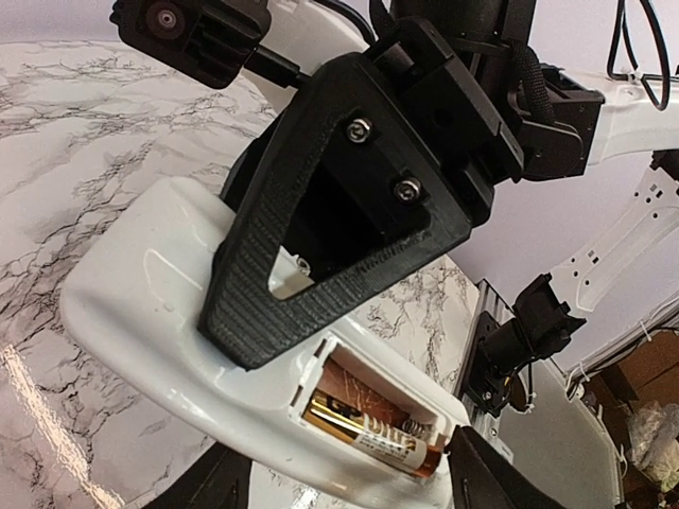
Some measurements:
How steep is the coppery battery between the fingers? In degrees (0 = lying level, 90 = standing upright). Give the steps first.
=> Ends: right (435, 469); left (308, 401)
Axis, left to right (right, down, forward): x=0.78, y=0.60, z=0.18
Up: x=0.57, y=-0.61, z=-0.55
Result: 2 deg.
